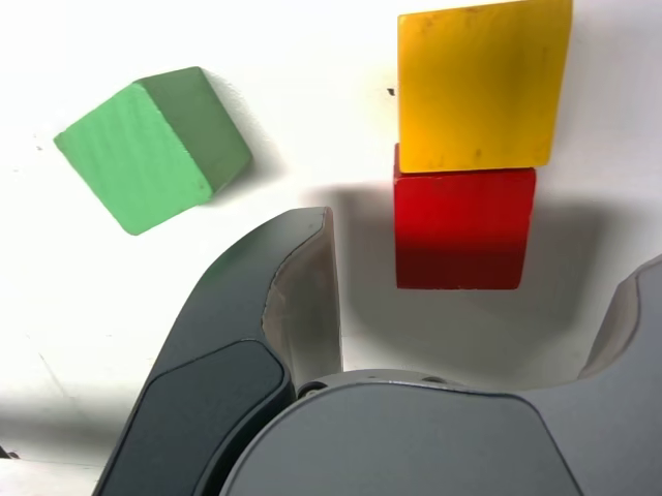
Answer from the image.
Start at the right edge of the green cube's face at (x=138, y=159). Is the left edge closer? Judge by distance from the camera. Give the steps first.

Normal (right, down, forward): (-0.14, 0.48, -0.86)
Result: No.

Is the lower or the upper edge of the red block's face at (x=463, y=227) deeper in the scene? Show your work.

Normal (right, down, forward): (-0.14, 0.47, -0.87)
Result: Lower.

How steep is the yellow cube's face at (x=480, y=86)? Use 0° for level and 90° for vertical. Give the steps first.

Normal (right, down, forward): (-0.14, 0.51, -0.85)
Up: (-0.15, 0.49, -0.86)
Result: 1°.

